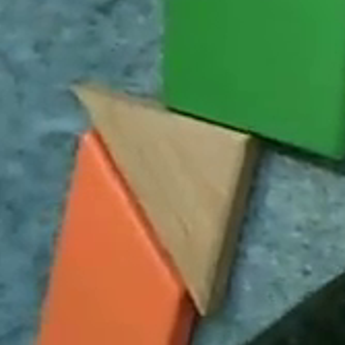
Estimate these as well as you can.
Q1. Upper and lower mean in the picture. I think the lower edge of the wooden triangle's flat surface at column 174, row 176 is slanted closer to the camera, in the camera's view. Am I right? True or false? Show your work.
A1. Normal (right, down, forward): [-0.45, 0.12, -0.89]
Result: false

